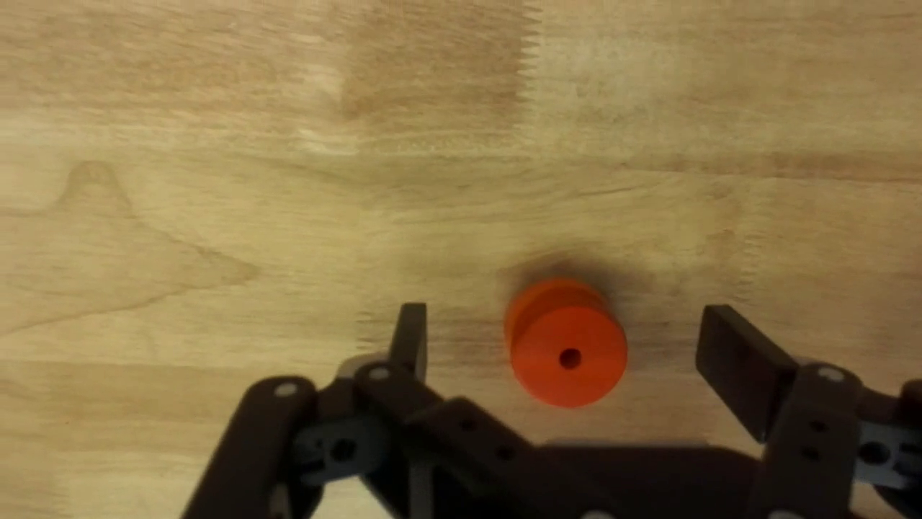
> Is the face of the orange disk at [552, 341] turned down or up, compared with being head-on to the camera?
Down.
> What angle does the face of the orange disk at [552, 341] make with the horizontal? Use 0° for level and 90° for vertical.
2 degrees.
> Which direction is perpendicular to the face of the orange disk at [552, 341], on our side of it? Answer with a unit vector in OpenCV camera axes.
(0.01, 0.30, -0.95)
